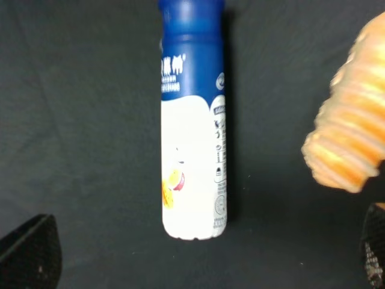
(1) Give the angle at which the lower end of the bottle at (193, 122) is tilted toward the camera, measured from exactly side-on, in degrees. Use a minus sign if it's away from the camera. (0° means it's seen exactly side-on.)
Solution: -1
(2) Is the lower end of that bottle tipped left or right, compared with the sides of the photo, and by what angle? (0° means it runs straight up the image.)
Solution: Left by 1 degree.
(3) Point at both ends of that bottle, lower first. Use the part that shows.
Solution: (192, 239) and (194, 0)
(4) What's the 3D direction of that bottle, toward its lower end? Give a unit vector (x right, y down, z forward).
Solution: (-0.01, 1.00, 0.08)
